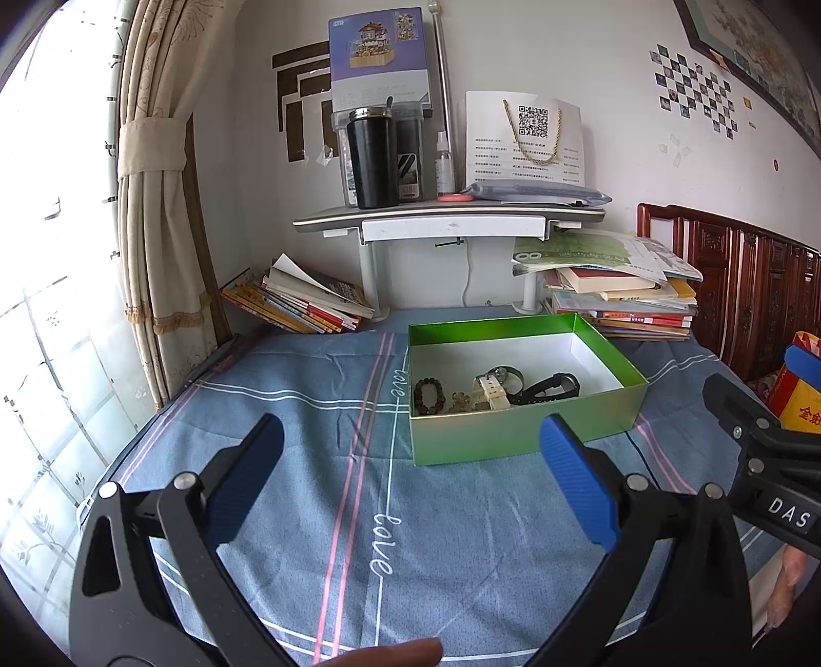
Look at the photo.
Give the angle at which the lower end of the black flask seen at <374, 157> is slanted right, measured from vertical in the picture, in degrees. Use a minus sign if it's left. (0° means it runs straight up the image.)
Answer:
4
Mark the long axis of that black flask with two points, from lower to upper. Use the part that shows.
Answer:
<377, 208> and <370, 106>
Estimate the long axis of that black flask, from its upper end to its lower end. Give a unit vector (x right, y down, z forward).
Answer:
x=0.05, y=0.87, z=0.49
